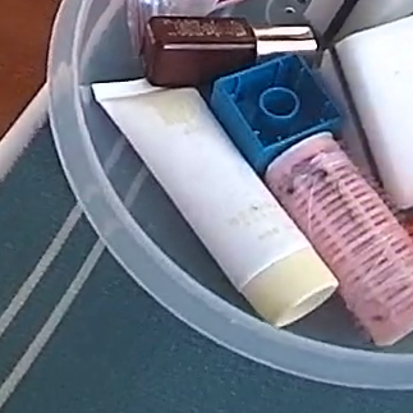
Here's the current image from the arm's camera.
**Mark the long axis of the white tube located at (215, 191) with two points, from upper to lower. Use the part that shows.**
(129, 63) and (305, 314)

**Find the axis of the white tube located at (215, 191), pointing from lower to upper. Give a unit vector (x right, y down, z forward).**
x=-0.49, y=-0.77, z=0.41

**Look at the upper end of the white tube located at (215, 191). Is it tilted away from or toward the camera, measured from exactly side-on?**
away from the camera

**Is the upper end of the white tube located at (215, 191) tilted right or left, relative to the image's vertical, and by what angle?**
35 degrees left

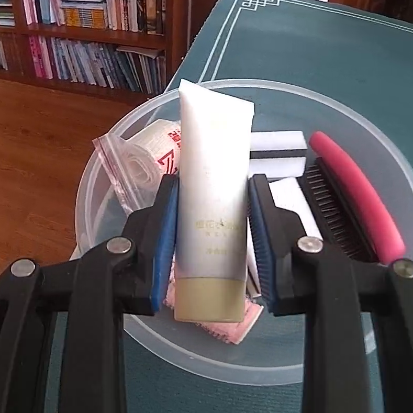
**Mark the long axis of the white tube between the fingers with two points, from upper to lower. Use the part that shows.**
(218, 80) and (208, 325)

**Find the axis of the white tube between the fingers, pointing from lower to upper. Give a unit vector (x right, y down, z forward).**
x=0.05, y=-1.00, z=0.07

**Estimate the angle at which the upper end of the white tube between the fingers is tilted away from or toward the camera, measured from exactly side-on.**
5 degrees away from the camera

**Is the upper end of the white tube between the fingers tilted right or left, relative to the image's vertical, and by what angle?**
2 degrees right

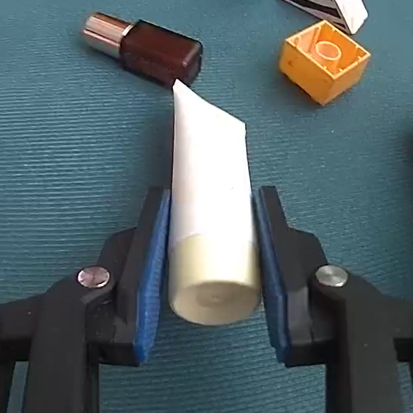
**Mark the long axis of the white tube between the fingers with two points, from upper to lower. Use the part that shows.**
(201, 79) and (219, 326)

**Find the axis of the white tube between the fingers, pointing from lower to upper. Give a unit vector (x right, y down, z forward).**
x=-0.05, y=-0.85, z=0.53

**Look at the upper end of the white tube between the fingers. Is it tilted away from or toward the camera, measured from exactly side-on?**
away from the camera

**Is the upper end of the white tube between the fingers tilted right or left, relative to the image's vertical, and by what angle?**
4 degrees left

